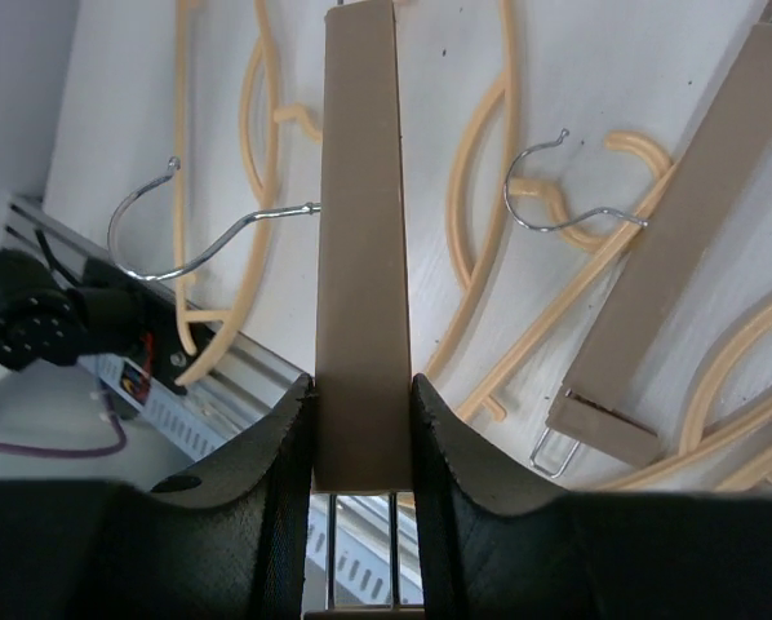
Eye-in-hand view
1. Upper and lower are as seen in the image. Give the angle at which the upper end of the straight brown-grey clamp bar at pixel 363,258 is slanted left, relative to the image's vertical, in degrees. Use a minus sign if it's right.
1
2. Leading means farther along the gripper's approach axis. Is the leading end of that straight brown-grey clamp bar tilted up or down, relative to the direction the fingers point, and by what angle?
20° up
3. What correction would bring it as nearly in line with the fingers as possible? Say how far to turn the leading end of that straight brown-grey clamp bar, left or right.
turn it 2° right
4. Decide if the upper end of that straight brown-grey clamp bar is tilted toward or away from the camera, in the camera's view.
away from the camera
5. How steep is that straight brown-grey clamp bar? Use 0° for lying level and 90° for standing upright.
16°
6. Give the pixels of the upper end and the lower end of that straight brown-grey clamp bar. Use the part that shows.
359,0 and 367,492
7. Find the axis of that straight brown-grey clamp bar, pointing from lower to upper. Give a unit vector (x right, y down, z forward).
[-0.03, -0.94, 0.34]
